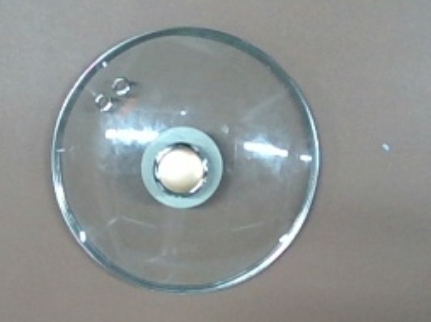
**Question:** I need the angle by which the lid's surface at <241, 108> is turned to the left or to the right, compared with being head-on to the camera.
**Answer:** 5° right

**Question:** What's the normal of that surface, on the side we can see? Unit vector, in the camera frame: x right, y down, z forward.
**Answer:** [0.04, 0.07, -1.00]

